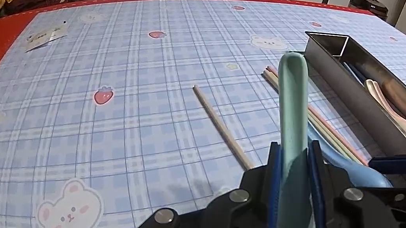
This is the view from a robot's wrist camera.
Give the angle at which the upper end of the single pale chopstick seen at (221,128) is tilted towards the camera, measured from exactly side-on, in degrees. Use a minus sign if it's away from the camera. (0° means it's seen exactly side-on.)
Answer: -37
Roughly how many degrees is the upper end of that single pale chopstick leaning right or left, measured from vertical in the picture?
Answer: Left by 34°
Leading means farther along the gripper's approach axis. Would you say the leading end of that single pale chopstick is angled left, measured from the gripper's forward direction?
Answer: Yes
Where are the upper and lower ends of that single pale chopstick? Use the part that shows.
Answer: (194,85) and (250,169)
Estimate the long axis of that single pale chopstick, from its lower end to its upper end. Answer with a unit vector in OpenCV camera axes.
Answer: (-0.39, -0.65, 0.65)
